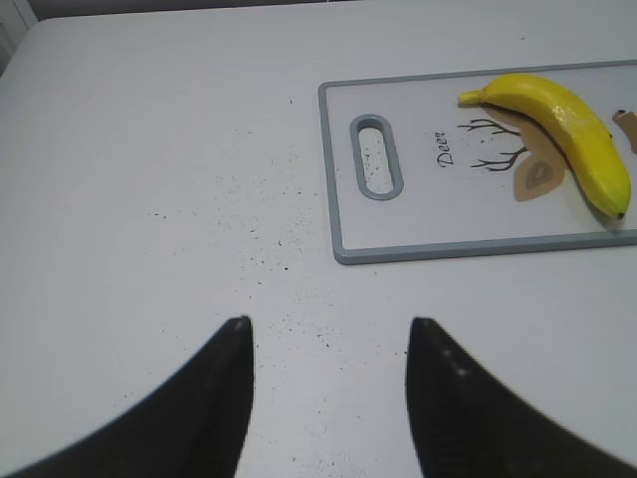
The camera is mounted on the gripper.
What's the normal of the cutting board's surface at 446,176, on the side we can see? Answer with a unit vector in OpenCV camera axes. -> (-0.07, -0.57, -0.82)
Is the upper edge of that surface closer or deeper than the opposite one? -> deeper
